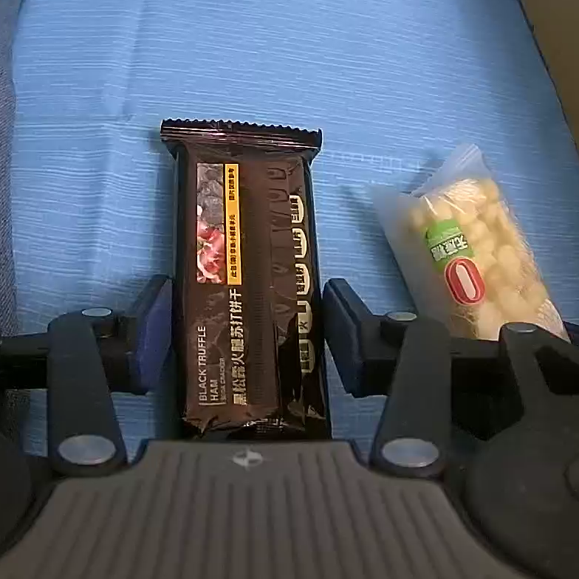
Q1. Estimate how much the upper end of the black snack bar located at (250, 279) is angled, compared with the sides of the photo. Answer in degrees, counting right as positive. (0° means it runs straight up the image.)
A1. -4

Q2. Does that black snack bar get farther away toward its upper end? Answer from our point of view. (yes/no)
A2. yes

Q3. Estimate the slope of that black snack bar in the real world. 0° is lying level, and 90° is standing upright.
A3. 2°

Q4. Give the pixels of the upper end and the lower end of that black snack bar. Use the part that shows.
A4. (239, 115) and (261, 442)

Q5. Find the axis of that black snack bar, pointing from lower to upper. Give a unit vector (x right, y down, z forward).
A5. [-0.09, -0.94, 0.31]

